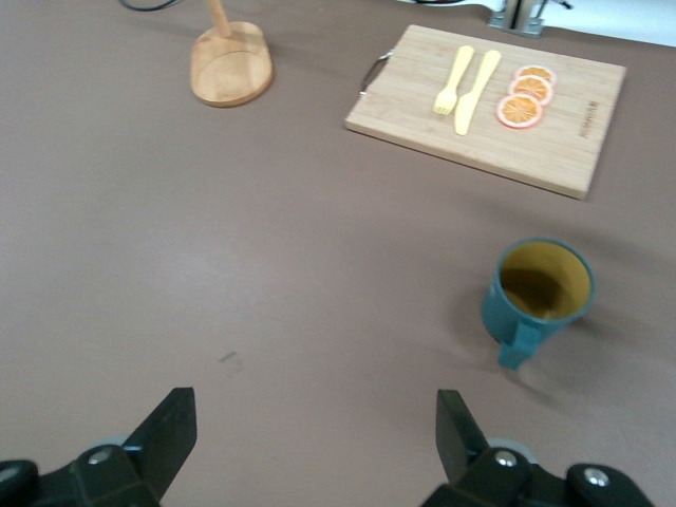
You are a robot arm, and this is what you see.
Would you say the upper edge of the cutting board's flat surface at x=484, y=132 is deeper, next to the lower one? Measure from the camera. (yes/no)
Yes.
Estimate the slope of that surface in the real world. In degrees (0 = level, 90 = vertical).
1 degree.
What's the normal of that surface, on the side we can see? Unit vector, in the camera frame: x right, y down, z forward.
[-0.13, -0.47, -0.87]
